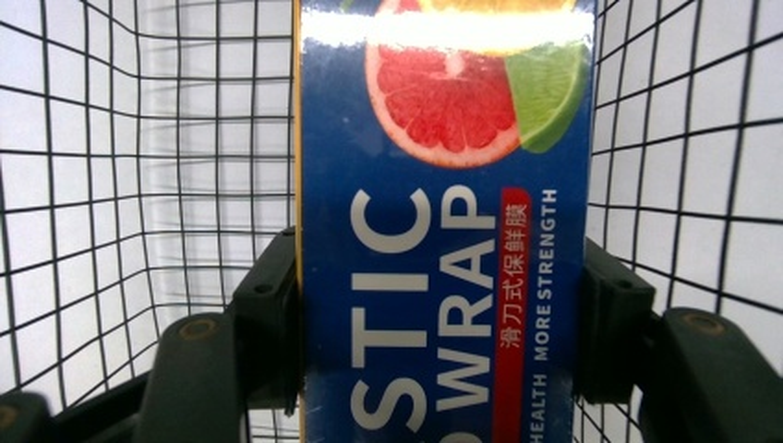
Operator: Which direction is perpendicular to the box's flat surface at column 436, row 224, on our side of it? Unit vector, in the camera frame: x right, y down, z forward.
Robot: x=-0.01, y=0.08, z=-1.00
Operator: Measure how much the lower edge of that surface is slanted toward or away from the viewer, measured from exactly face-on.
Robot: 5° away.
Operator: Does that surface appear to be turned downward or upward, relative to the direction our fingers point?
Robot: Up.
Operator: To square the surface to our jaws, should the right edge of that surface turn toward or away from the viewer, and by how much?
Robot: Turn it 1° away from the viewer.
